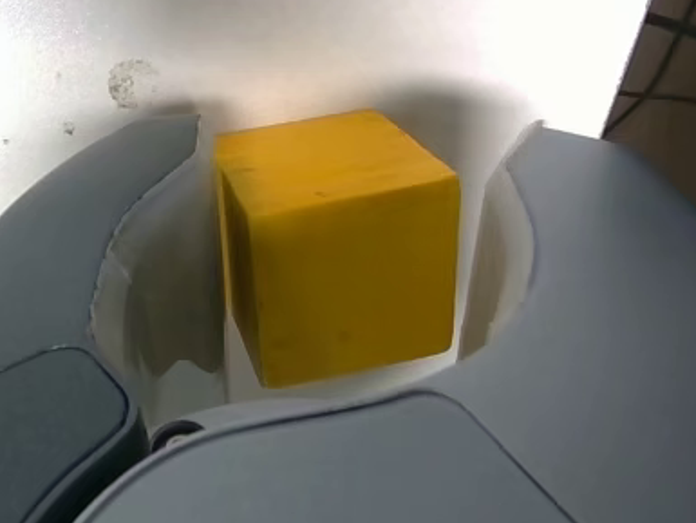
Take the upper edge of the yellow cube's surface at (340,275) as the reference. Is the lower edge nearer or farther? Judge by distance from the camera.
Farther.
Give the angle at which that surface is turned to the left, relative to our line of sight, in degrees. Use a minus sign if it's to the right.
-23
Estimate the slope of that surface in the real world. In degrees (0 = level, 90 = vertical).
7°.
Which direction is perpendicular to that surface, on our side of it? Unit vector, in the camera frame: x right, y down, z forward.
[0.36, 0.38, -0.85]
